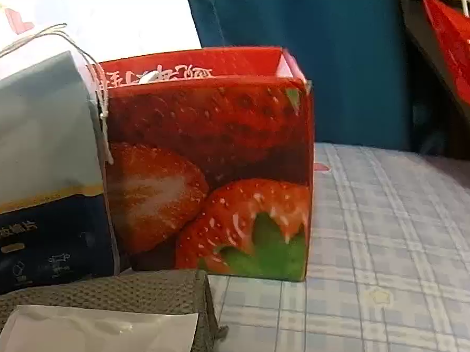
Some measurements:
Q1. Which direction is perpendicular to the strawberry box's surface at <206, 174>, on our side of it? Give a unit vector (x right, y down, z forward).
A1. [-0.08, 0.40, -0.91]

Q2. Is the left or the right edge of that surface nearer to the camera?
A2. right

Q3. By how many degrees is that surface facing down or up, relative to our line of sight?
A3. down by 24°

